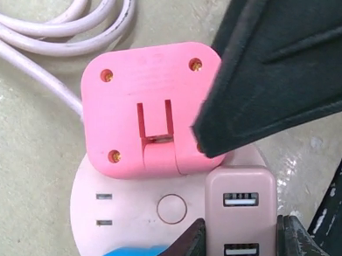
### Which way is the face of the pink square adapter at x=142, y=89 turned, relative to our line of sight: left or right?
Left.

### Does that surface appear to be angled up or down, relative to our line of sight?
Up.

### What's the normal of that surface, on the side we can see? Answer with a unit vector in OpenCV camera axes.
[-0.30, -0.09, -0.95]

